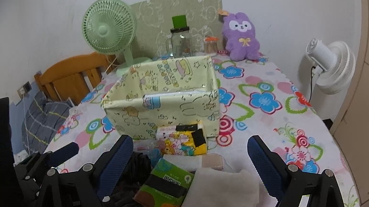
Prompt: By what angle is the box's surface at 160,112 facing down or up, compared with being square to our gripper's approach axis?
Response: down by 22°

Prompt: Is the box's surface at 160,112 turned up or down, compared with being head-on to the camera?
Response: down

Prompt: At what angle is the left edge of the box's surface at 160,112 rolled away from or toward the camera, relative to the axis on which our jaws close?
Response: away from the camera by 2°

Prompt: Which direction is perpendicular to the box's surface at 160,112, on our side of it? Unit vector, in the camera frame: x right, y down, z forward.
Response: [-0.06, 0.64, -0.77]

